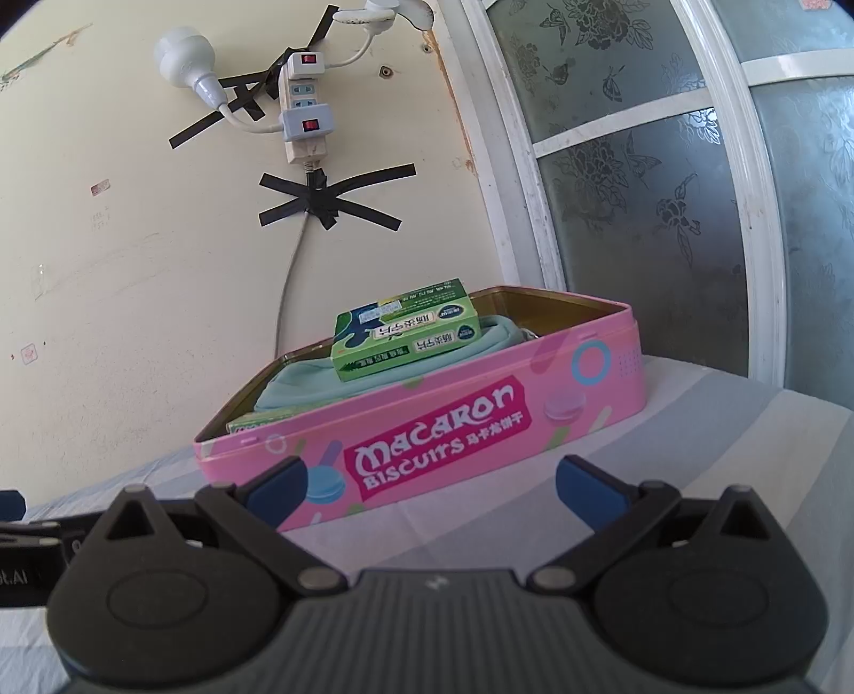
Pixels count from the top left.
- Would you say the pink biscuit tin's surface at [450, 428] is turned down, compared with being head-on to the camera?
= yes
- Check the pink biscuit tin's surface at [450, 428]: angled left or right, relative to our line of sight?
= right
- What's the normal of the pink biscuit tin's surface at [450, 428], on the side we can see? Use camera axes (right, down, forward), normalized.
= (0.13, 0.18, -0.98)
